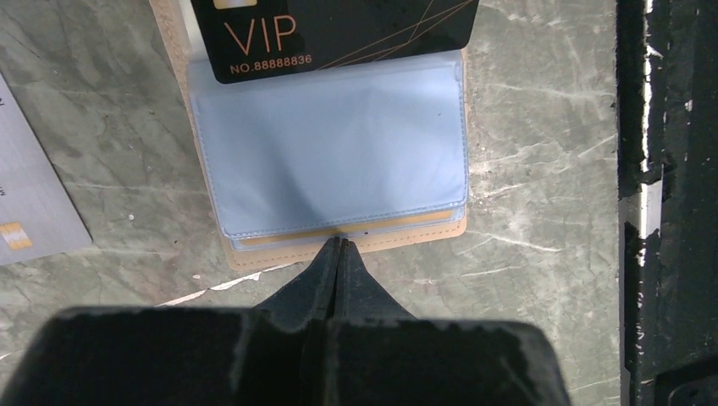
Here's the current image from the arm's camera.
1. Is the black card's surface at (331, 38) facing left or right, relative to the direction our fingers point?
right
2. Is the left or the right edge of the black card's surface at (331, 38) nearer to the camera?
left
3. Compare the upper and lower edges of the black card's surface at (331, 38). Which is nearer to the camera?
upper
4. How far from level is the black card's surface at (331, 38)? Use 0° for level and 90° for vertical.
20 deg
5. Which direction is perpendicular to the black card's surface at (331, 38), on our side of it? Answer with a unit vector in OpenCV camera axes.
[0.23, 0.65, -0.73]
